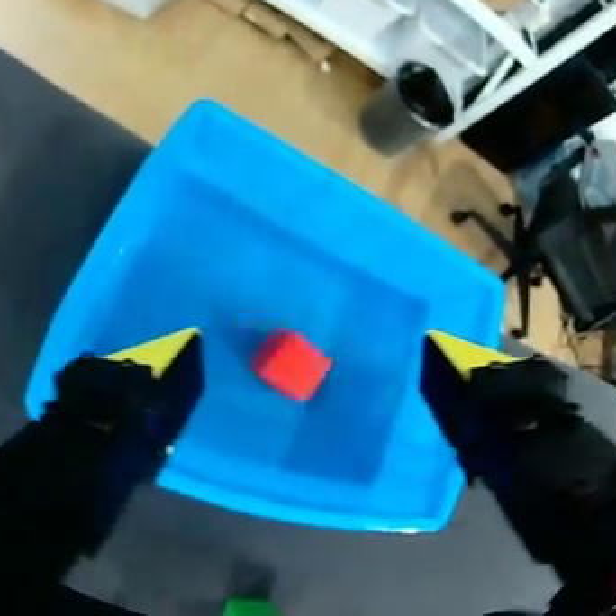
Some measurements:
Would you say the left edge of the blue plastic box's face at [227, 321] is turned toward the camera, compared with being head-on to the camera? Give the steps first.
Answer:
Normal (right, down, forward): (0.43, -0.07, -0.90)
Result: Yes
